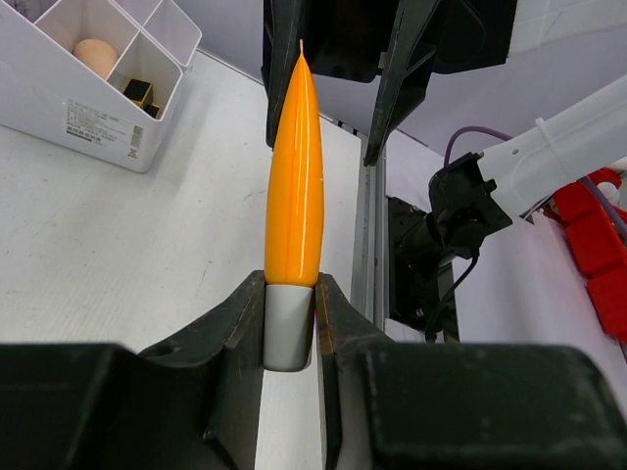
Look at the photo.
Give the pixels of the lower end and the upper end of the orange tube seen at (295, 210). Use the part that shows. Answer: (286, 372) and (304, 40)
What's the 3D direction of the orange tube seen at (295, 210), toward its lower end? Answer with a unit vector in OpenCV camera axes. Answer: x=-0.04, y=0.97, z=-0.23
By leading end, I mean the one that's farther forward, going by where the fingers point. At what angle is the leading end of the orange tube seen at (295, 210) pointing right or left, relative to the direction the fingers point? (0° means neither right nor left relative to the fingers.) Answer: right by 3°
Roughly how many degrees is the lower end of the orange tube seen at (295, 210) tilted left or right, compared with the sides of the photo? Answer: left by 3°
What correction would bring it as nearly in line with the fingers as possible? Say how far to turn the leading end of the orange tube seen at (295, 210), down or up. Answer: turn it down by 27°
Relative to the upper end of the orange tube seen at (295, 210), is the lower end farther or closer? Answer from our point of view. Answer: closer
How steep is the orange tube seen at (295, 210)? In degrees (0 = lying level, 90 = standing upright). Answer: 24°
